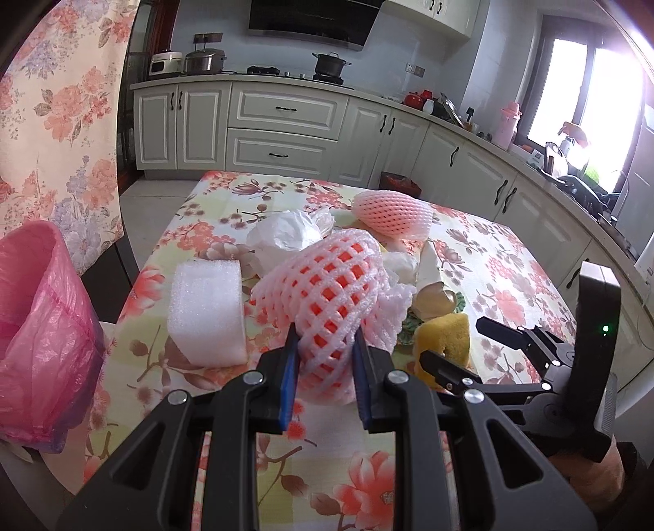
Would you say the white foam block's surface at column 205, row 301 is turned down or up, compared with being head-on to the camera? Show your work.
Normal (right, down, forward): (0.24, -0.59, -0.77)
Result: up
